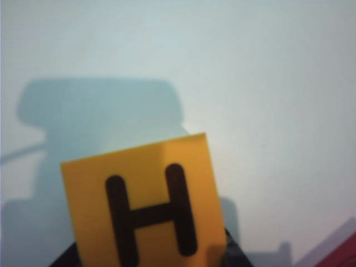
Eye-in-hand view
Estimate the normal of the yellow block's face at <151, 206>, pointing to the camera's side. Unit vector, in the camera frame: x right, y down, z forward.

(0.05, -0.04, -1.00)

